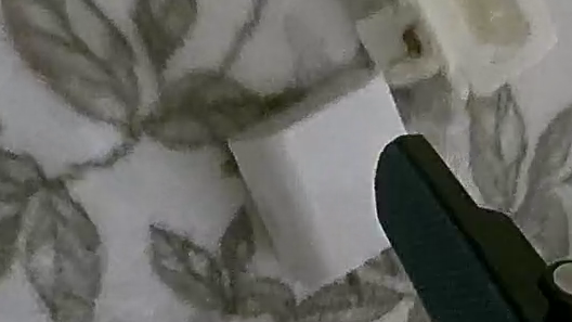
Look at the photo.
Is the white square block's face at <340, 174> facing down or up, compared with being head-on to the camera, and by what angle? Down by 6°
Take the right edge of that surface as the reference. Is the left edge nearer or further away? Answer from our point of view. Nearer
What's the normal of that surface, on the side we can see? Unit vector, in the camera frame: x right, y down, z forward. [0.40, 0.08, -0.92]
